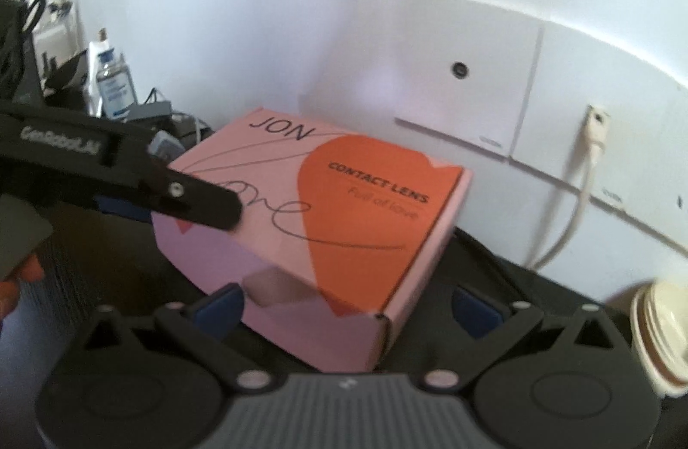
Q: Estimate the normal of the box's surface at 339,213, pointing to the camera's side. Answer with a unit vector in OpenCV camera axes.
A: x=-0.01, y=-0.70, z=-0.72
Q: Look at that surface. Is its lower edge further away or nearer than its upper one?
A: nearer
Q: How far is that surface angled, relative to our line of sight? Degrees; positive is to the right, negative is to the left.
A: -2
